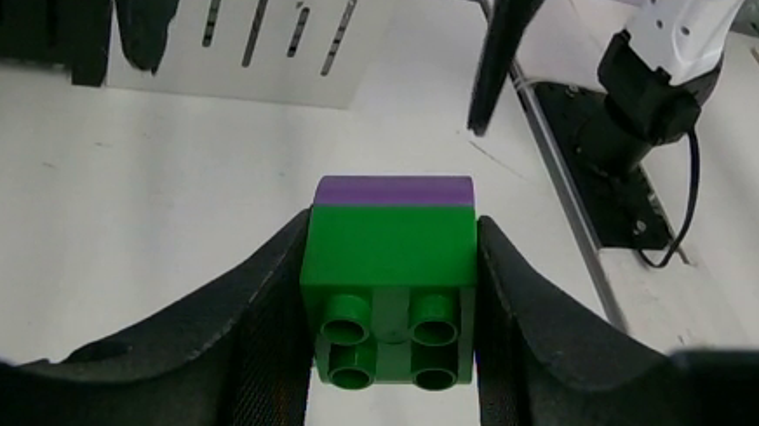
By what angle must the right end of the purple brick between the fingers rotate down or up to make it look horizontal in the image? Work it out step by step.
Ends: right column 472, row 190; left column 314, row 190
Result: 0 deg

